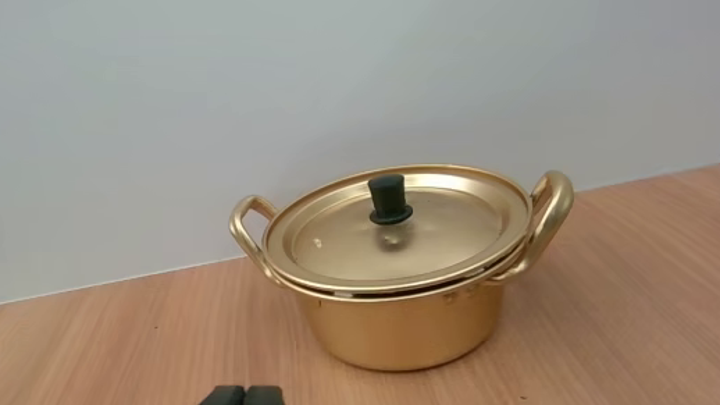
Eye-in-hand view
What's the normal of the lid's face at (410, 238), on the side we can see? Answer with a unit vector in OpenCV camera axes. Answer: [-0.17, -0.90, -0.40]
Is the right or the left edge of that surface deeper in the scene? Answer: Left
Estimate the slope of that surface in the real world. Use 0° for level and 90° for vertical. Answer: 2 deg
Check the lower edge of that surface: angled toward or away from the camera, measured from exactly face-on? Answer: Toward
